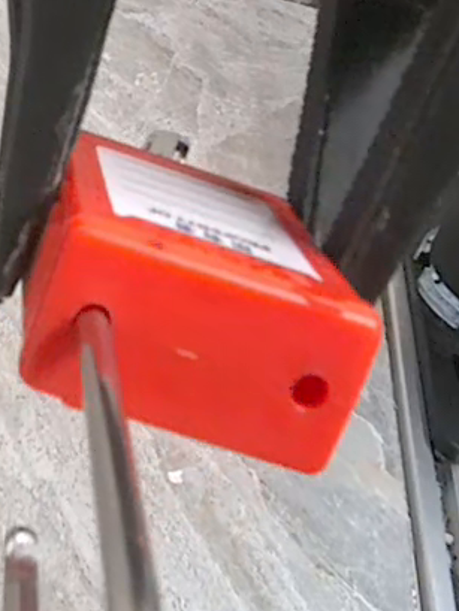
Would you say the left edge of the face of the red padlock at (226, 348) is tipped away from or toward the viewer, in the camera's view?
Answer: Toward the viewer
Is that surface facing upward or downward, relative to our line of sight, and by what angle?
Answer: Downward by 28°
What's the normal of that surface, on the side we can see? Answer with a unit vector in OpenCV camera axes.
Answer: [0.19, 0.43, -0.88]
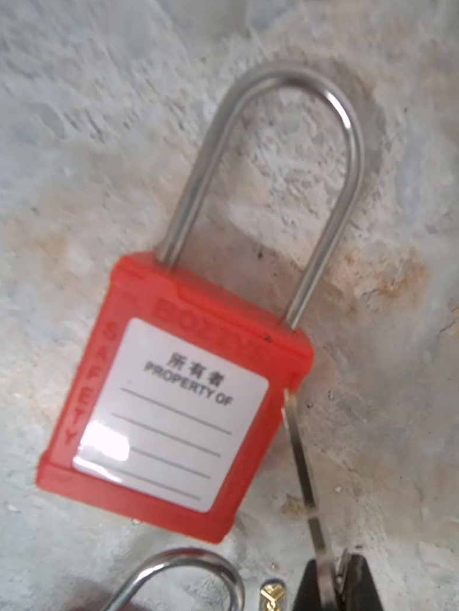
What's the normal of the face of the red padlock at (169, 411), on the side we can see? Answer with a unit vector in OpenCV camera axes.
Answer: [-0.06, 0.17, -0.98]
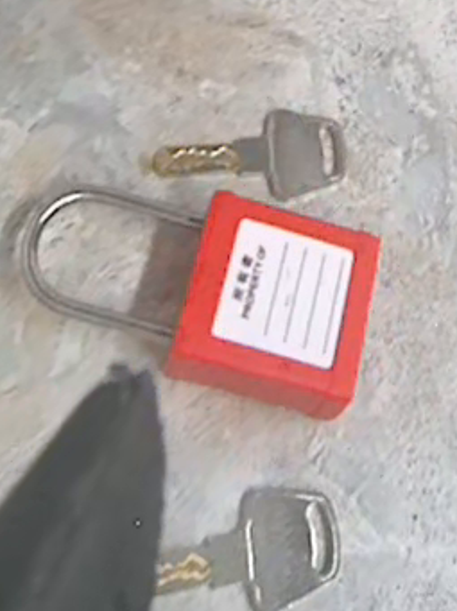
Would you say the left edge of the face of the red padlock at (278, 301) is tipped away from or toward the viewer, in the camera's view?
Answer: Toward the viewer
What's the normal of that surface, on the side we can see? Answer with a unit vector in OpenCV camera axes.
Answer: [0.15, -0.26, -0.95]
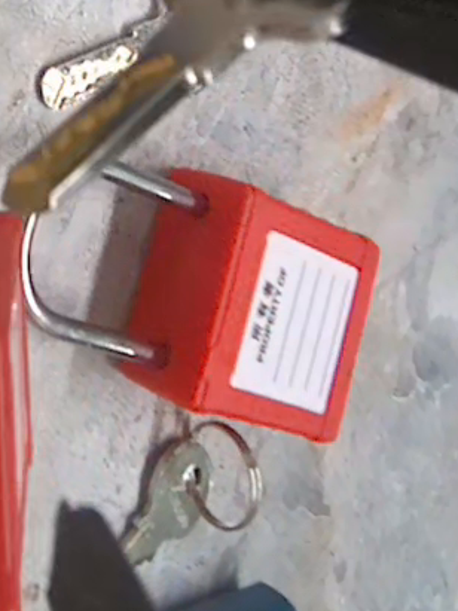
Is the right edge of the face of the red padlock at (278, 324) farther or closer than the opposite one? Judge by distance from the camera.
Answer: Farther
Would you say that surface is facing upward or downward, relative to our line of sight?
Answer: Downward
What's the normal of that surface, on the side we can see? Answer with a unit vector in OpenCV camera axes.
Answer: [0.74, 0.26, -0.62]
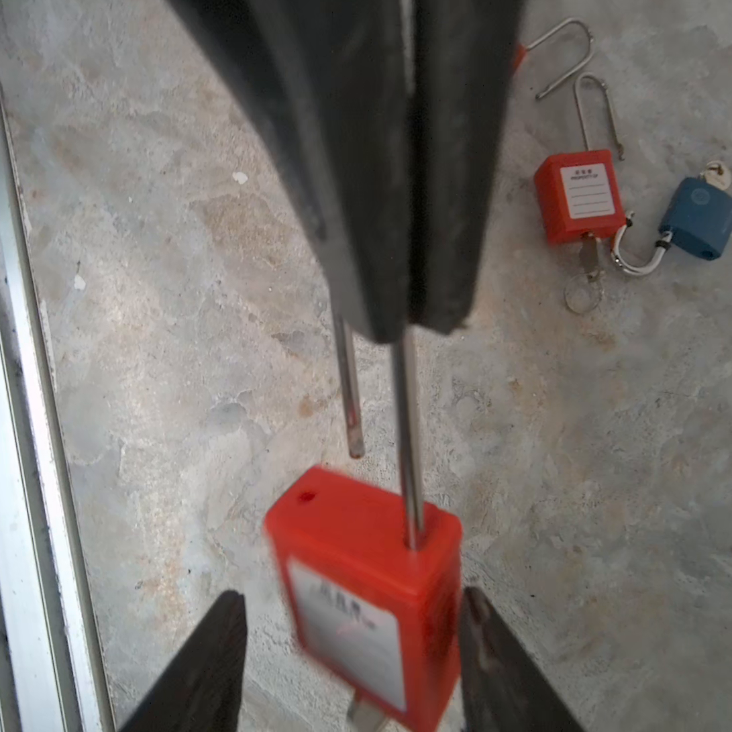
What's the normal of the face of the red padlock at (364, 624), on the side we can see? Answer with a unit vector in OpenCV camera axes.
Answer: [-0.46, 0.40, -0.79]
